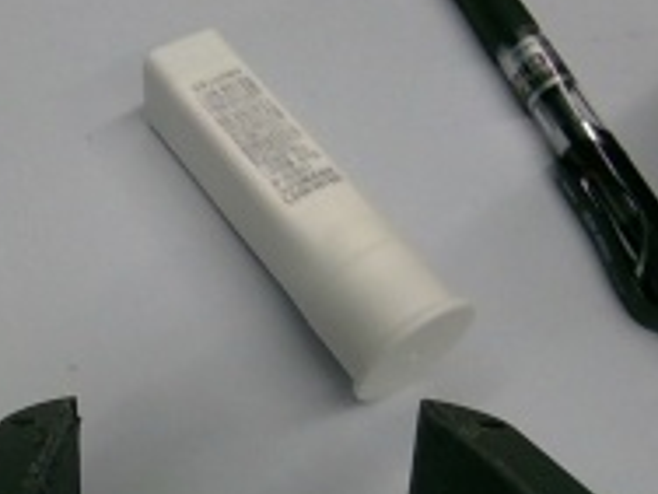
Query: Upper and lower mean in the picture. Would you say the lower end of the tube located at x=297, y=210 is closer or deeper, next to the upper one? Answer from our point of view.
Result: Closer.
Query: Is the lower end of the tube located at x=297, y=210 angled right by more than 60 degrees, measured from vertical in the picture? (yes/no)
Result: No.
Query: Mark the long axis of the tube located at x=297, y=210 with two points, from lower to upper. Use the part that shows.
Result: x=428, y=369 and x=159, y=43
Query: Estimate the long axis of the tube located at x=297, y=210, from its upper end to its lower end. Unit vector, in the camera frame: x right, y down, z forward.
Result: (0.57, 0.68, -0.46)
